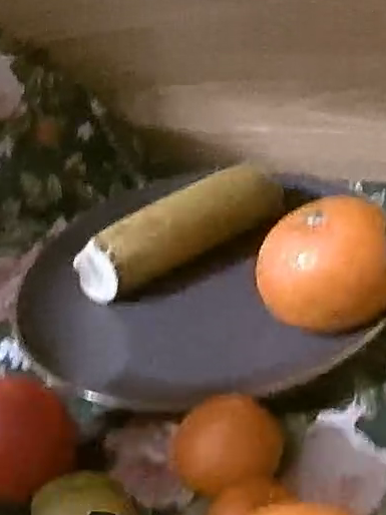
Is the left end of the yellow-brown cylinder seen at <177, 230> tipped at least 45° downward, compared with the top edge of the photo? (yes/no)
no

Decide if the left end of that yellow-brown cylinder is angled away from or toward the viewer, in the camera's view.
toward the viewer

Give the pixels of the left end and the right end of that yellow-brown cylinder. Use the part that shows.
<78, 285> and <278, 178>

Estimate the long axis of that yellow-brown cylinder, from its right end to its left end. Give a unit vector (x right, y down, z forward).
[-0.83, 0.46, -0.32]

